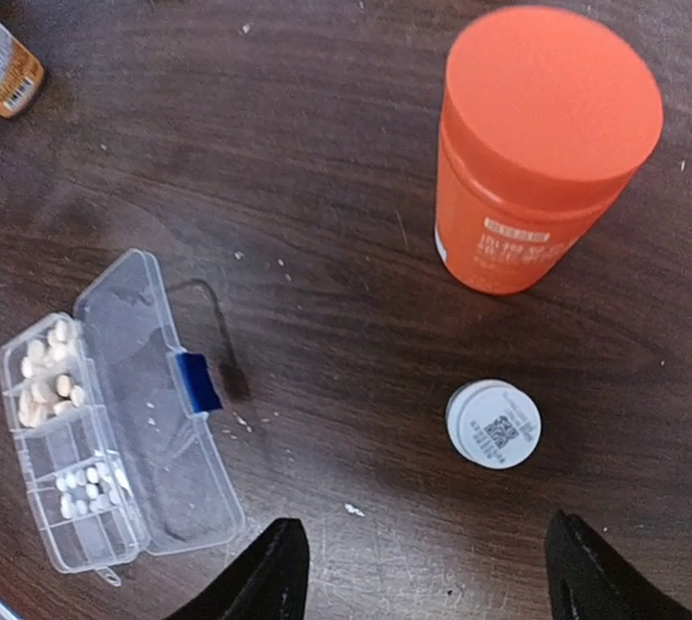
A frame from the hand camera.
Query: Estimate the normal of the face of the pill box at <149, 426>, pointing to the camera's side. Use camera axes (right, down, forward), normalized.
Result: [-0.13, -0.19, -0.97]
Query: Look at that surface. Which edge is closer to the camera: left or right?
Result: The right edge
